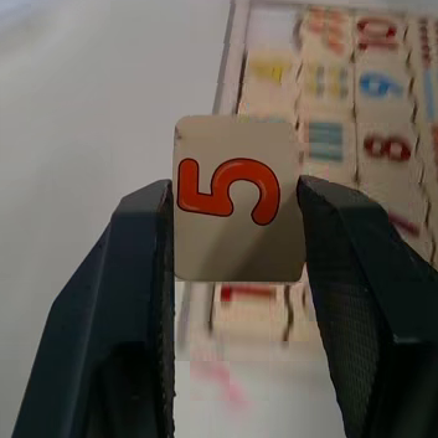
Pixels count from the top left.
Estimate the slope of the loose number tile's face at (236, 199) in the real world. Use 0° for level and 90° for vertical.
11 degrees
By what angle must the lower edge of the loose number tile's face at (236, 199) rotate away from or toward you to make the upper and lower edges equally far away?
turn it 16 degrees away from me
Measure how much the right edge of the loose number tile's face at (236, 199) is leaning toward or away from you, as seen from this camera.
4 degrees away from me
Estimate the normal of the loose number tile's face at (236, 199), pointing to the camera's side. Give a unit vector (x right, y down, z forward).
x=0.03, y=-0.24, z=-0.97
